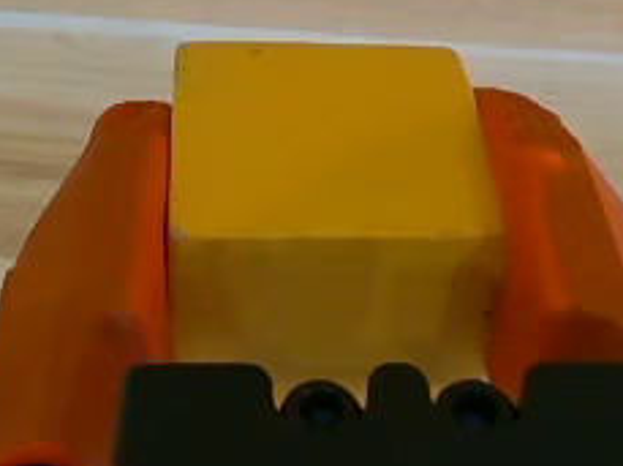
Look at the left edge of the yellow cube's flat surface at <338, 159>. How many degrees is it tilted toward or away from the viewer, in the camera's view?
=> toward by 5 deg
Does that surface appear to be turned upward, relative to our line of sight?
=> yes
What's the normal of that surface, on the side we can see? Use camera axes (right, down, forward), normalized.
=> x=0.05, y=-0.63, z=-0.78
